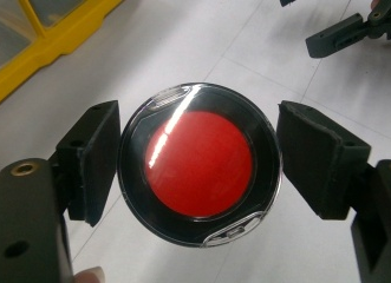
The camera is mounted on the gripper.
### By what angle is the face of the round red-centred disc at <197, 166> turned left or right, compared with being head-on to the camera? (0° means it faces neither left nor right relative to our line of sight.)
6 degrees right

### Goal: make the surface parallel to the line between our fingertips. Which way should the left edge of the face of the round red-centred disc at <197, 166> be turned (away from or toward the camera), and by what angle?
Turn it 2 degrees away from the camera

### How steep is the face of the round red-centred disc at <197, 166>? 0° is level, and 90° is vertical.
14 degrees

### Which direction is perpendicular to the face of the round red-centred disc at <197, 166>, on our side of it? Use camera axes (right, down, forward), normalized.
(0.09, -0.21, -0.97)

